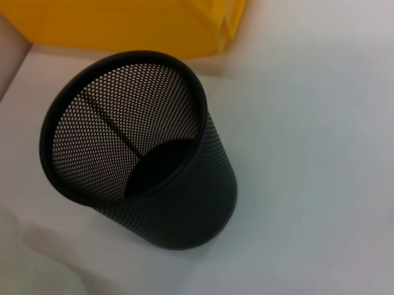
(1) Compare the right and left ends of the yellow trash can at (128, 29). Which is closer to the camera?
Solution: right
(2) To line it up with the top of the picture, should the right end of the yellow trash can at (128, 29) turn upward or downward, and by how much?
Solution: turn it up by 1 degree
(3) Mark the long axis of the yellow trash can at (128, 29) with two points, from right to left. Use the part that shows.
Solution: (242, 32) and (1, 26)
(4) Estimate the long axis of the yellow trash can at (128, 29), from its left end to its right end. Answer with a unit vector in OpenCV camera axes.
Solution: [0.87, 0.17, -0.46]
